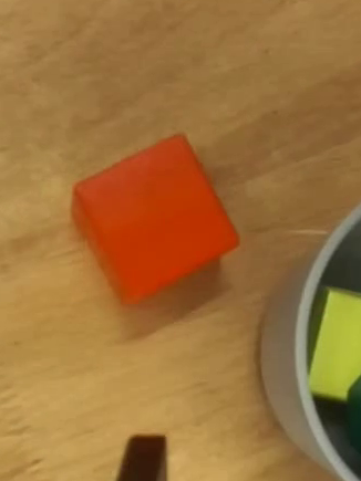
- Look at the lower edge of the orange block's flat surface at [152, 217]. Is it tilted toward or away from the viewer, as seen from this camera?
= Toward
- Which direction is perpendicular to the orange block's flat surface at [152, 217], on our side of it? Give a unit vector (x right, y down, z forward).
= [0.15, -0.16, -0.98]
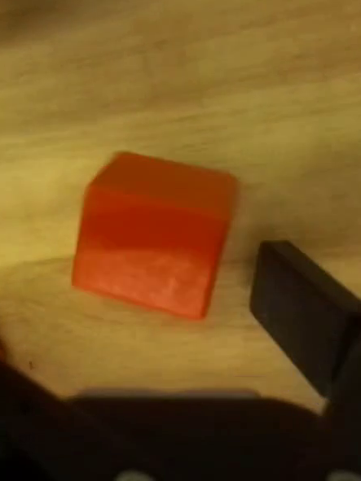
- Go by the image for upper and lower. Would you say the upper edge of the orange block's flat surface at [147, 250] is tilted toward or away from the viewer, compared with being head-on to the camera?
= Toward
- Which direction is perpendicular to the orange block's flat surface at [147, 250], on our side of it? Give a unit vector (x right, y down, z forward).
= [-0.11, 0.22, -0.97]
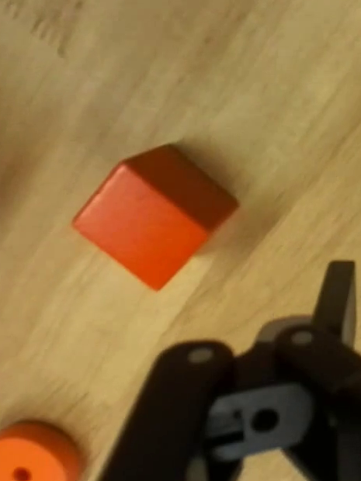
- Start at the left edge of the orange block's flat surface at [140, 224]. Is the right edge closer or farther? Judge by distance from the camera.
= Closer
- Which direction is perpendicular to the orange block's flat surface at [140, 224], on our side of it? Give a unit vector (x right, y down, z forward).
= [-0.34, 0.33, -0.88]
